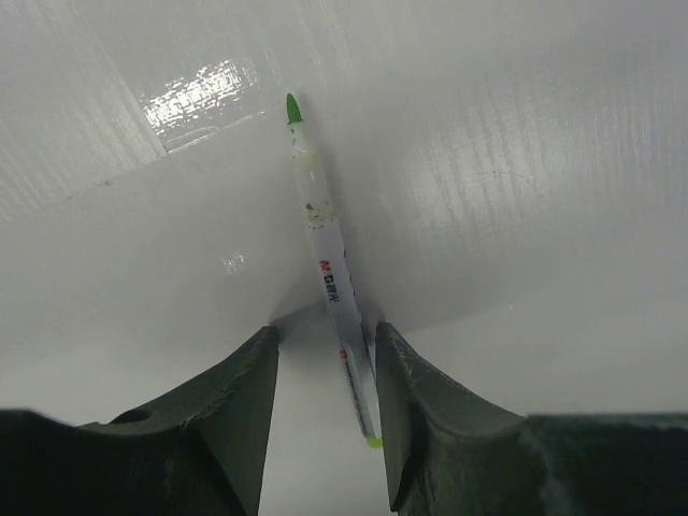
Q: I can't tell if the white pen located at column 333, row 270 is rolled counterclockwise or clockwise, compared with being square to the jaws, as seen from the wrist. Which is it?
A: counterclockwise
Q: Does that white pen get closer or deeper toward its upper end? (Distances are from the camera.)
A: closer
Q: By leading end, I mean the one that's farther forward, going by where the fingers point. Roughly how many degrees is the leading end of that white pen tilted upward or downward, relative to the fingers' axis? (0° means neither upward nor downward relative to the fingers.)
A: 69° upward
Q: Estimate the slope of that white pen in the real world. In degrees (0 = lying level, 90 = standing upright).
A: 2°
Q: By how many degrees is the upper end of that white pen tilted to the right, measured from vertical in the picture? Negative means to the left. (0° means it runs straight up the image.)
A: -14
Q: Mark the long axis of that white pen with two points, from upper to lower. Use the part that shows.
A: column 288, row 94 and column 377, row 447
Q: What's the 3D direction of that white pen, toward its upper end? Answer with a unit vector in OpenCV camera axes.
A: [-0.21, -0.88, -0.44]
